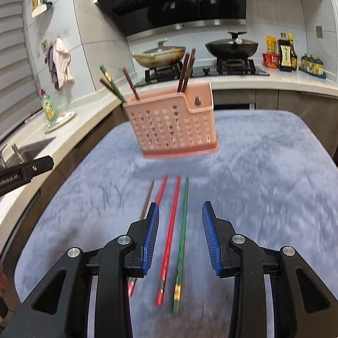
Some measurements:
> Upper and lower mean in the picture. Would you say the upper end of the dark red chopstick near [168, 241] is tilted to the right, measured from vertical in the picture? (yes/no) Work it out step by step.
Ends: upper [179, 175]; lower [158, 305]
Result: yes
